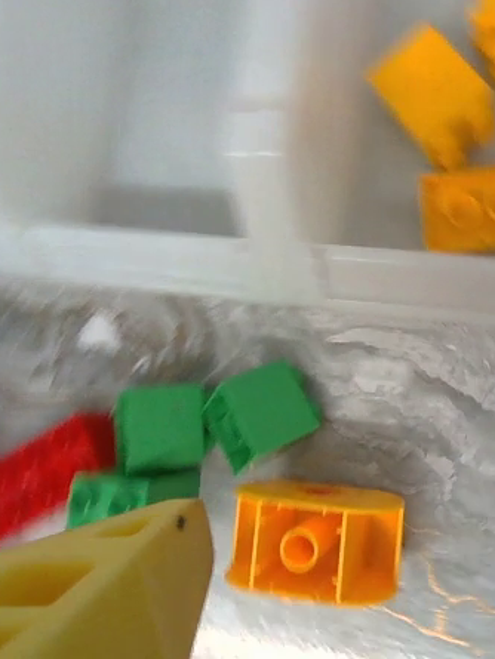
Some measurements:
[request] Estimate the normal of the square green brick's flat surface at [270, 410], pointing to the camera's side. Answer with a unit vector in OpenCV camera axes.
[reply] (0.27, -0.45, -0.85)
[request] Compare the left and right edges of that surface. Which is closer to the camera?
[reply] the left edge
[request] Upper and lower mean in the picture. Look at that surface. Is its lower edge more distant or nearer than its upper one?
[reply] nearer
